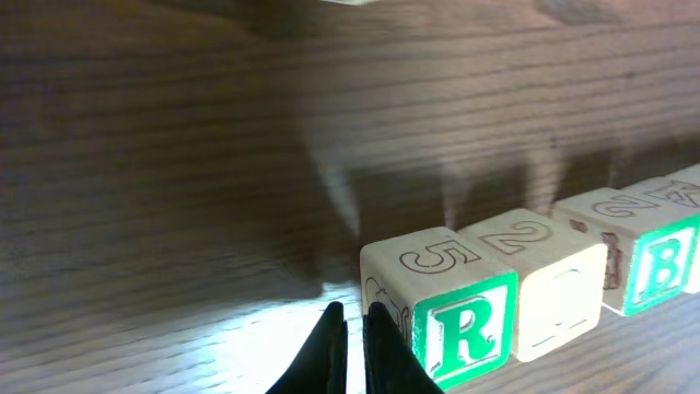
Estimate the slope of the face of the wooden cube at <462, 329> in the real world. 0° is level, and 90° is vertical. 5°
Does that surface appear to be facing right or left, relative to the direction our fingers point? right
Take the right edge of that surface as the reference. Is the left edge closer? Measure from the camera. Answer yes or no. yes
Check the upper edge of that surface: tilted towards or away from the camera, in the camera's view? towards the camera
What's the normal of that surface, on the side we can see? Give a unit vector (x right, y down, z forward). x=0.33, y=0.20, z=-0.92
